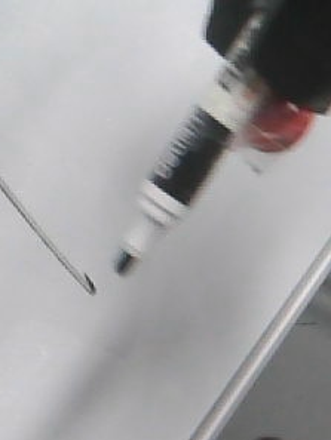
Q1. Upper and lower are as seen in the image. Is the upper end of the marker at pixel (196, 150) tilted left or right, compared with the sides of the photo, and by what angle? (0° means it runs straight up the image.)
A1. Right by 31 degrees

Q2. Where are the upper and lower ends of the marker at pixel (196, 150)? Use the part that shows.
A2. (273, 21) and (120, 274)

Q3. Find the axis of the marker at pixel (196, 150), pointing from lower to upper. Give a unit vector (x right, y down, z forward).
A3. (0.50, -0.84, -0.20)

